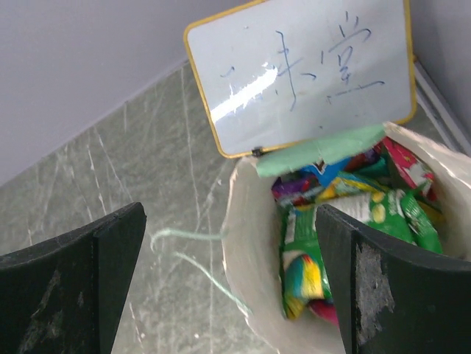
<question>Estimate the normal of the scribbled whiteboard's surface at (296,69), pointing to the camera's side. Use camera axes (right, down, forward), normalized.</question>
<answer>x=-0.22, y=0.39, z=-0.89</answer>
